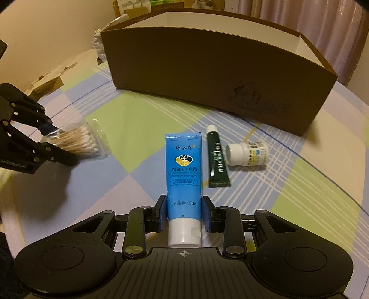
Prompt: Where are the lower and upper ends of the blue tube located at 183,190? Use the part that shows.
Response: 184,247 and 183,133

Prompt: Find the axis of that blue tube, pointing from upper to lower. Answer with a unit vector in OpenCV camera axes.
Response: (0.01, 0.82, -0.58)

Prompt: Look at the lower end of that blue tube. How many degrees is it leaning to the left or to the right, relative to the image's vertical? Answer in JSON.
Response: {"direction": "right", "degrees": 1}

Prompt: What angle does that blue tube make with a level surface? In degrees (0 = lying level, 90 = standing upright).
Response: 3 degrees

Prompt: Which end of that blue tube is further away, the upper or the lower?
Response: upper

